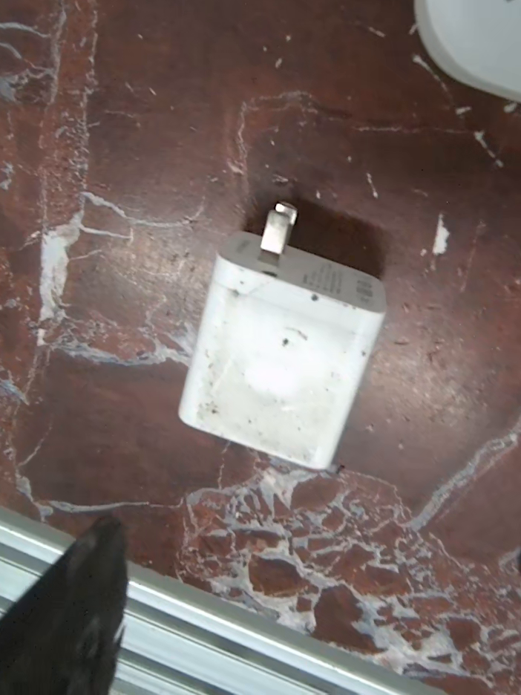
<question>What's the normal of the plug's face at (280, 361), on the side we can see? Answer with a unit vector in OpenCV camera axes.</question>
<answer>[-0.19, 0.45, -0.87]</answer>
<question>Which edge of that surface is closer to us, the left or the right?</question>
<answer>Right.</answer>
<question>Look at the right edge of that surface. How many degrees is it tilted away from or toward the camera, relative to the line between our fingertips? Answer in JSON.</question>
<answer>{"direction": "toward", "degrees": 5}</answer>
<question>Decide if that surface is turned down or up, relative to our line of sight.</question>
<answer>Down.</answer>
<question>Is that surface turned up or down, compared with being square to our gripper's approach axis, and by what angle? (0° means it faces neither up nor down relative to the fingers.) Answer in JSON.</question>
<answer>{"direction": "up", "degrees": 10}</answer>
